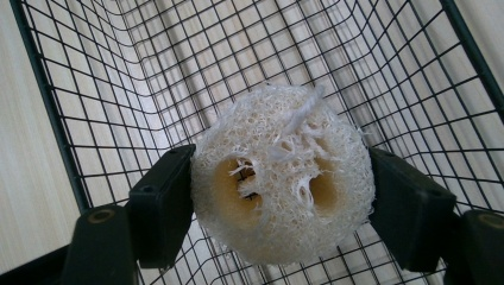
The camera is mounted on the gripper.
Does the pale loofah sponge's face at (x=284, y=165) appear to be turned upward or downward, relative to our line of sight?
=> Downward.
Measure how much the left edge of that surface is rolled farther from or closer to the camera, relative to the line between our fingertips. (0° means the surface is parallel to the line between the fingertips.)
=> 6° farther from the camera.
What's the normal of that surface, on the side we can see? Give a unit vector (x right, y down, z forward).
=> x=-0.09, y=0.17, z=-0.98
